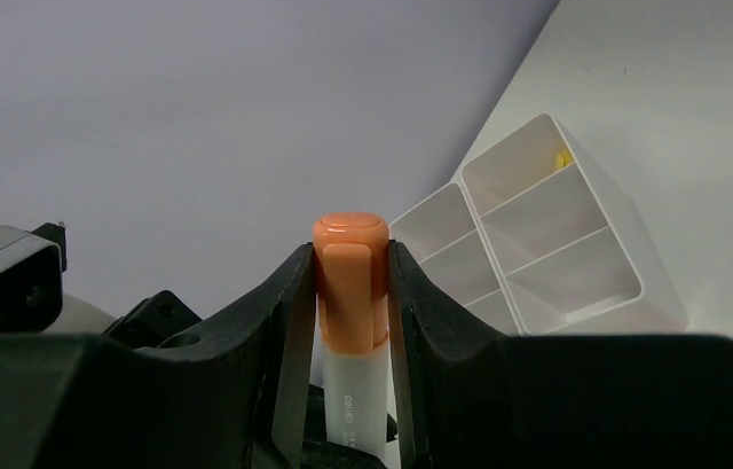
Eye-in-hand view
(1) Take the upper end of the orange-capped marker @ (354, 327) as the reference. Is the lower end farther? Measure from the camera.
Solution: yes
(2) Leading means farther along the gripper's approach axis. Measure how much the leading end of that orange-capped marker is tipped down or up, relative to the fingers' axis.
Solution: 65° up
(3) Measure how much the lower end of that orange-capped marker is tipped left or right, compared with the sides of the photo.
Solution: 2° right
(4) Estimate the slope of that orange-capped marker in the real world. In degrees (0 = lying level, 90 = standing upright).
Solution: 40°
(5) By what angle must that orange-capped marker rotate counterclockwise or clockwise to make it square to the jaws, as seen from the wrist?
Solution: 0°
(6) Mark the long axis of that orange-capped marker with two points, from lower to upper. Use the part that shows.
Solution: (358, 458) and (350, 212)
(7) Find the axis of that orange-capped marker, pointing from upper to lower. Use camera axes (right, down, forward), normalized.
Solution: [0.01, 0.87, 0.49]
